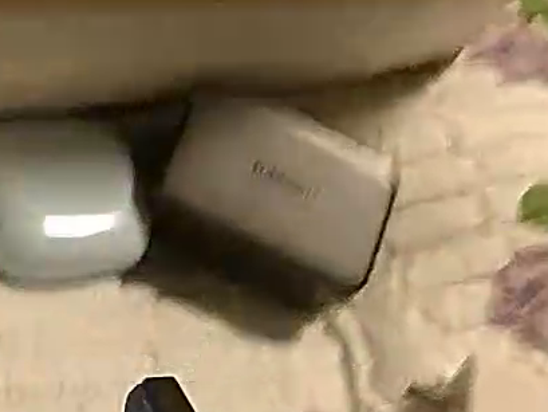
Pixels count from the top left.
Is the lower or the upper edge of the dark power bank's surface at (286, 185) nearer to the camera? Lower
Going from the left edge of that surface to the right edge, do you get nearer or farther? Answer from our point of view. Farther
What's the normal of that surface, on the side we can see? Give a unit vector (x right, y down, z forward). x=0.32, y=-0.30, z=-0.90
